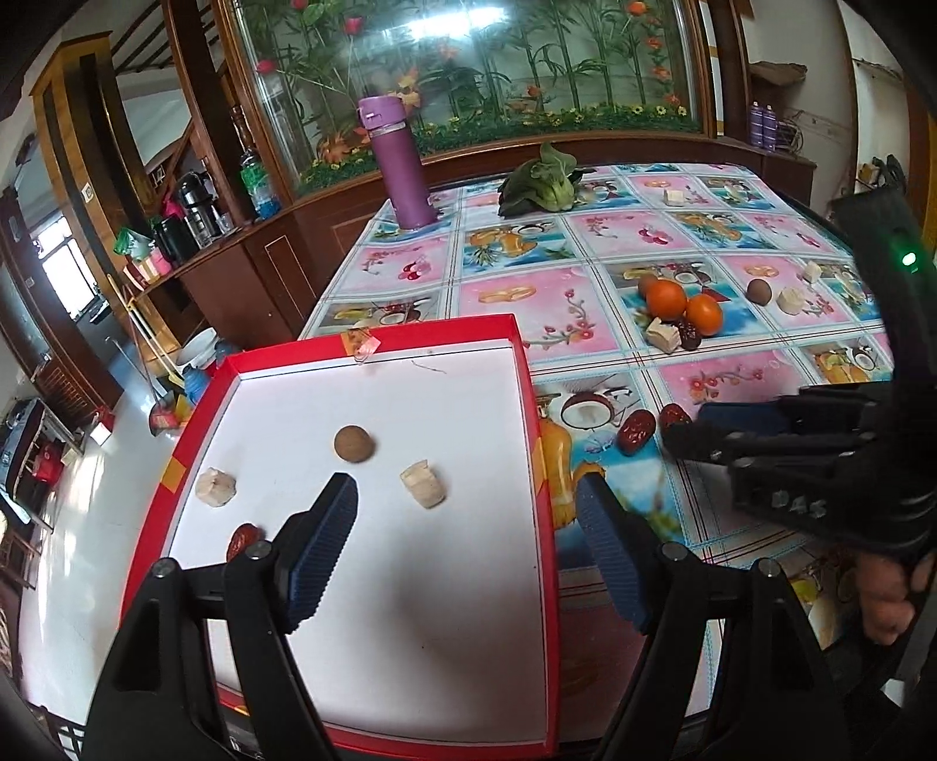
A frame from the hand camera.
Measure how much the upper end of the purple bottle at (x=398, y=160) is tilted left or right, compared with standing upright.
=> left by 2 degrees
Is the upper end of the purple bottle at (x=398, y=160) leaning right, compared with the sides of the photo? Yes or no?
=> no
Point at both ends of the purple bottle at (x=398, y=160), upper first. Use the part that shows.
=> (x=379, y=93) and (x=417, y=228)
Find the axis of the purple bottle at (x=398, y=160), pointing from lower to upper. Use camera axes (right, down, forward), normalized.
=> [-0.18, -0.69, -0.70]
